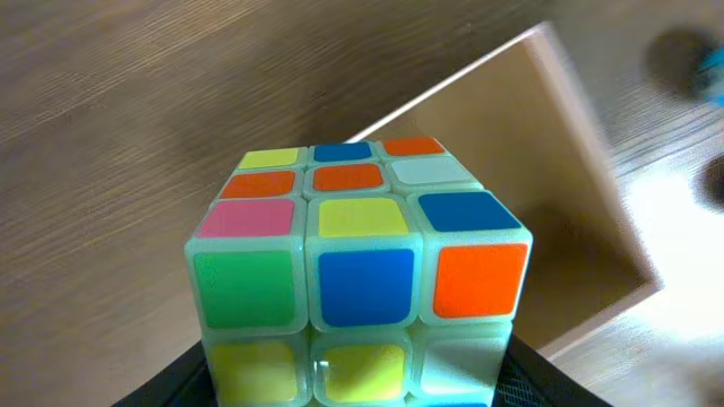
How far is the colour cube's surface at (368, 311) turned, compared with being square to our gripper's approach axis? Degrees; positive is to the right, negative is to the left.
4
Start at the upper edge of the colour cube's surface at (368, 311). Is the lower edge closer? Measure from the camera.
No
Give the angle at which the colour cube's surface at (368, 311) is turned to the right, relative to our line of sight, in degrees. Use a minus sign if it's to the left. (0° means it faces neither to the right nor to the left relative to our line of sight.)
6
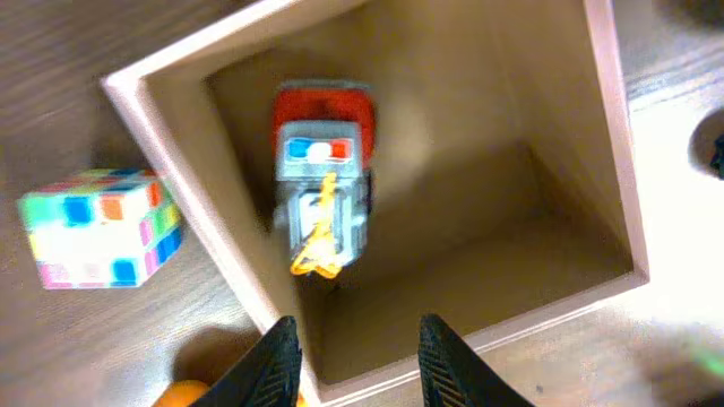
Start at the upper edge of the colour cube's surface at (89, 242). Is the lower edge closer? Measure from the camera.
No
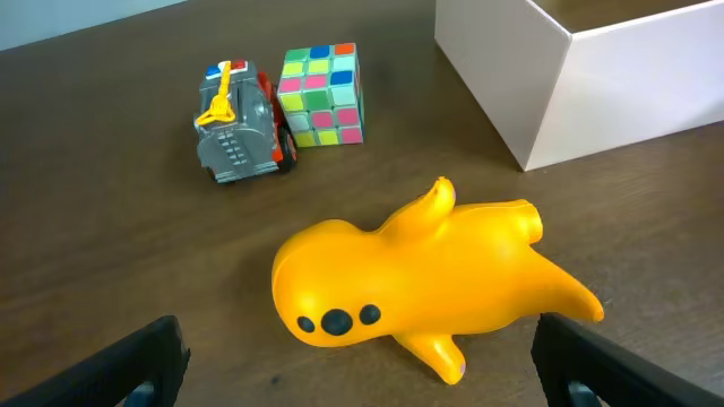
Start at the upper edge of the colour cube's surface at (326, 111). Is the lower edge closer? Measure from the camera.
No
